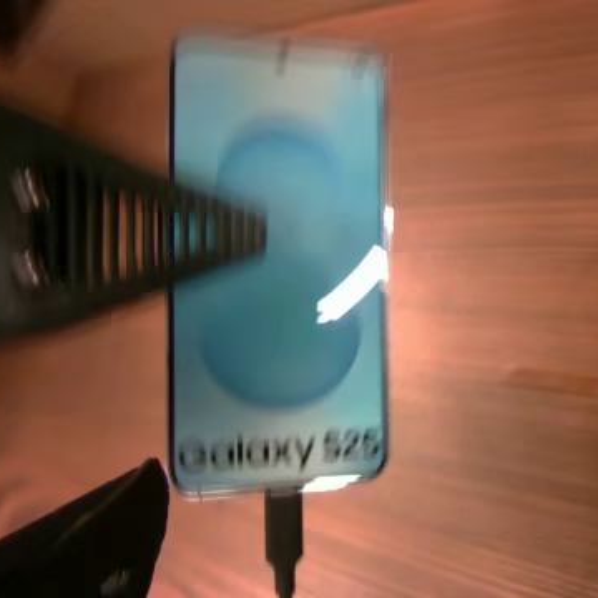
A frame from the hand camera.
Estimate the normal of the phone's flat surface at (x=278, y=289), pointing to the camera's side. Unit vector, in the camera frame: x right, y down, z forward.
[0.05, -0.05, -1.00]

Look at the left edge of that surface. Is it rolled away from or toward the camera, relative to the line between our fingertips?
Toward the camera

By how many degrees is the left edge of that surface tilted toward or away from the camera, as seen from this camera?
Toward the camera by 1°

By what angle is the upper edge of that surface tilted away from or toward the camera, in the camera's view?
Away from the camera by 4°

